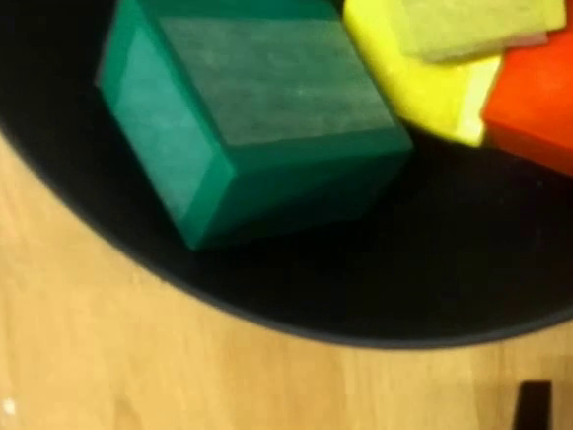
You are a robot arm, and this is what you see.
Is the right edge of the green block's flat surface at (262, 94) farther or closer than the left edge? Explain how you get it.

Normal (right, down, forward): [0.35, -0.51, -0.79]
Result: Farther

